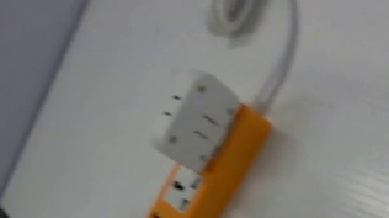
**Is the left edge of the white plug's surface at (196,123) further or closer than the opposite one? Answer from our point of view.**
Closer

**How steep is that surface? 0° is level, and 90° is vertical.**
87°

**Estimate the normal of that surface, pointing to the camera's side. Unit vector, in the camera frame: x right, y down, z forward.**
[0.58, 0.26, -0.78]

